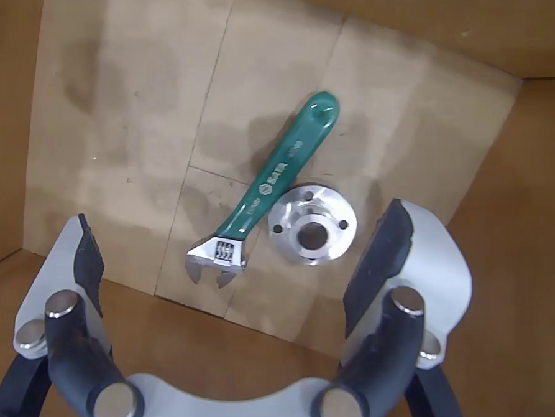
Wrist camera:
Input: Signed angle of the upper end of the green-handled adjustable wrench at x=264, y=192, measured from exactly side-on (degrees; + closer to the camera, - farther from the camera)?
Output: 20
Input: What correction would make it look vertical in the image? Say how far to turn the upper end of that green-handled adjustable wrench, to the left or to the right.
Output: Turn it left by 35 deg
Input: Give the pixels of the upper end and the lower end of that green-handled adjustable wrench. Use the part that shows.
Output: x=331, y=94 and x=199, y=286
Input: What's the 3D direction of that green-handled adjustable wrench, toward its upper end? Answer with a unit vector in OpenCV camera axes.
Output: x=0.56, y=-0.77, z=-0.32
